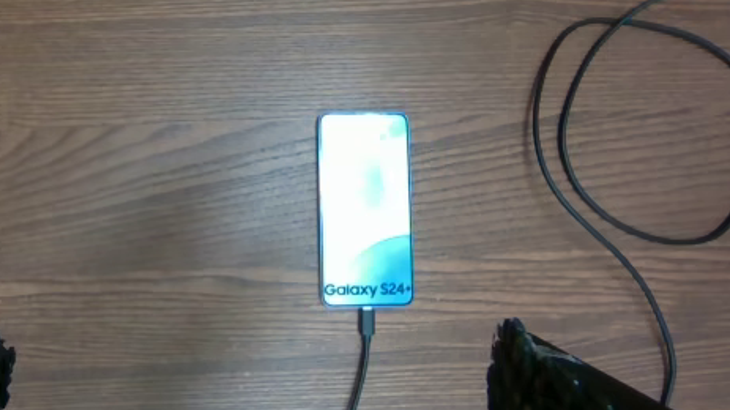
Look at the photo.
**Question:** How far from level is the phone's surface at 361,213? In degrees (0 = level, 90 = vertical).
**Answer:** 0°

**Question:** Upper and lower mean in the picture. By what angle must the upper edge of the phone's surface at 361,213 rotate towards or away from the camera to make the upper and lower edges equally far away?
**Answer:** Turn it 1° towards the camera

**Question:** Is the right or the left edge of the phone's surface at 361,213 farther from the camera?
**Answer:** Right

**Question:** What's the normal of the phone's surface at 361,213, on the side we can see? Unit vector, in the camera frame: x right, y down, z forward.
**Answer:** (0.25, -0.03, -0.97)

